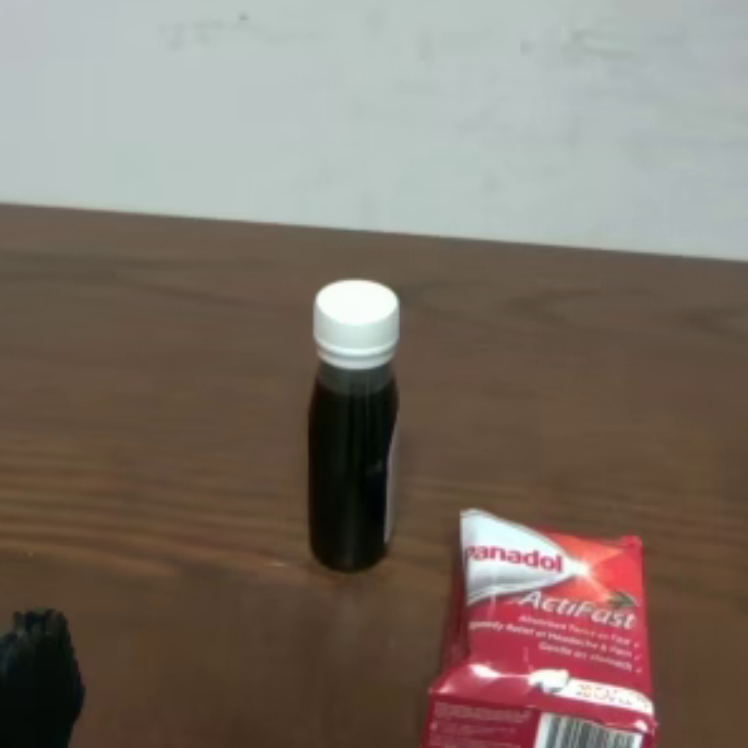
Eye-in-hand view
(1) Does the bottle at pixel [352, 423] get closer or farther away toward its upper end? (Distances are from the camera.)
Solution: Closer.
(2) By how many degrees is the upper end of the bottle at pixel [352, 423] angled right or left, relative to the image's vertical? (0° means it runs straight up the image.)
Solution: 3 degrees right.
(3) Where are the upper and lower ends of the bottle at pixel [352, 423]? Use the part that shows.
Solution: [360, 281] and [344, 569]
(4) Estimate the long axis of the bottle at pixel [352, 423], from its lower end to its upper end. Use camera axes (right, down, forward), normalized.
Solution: (0.06, -0.88, -0.47)
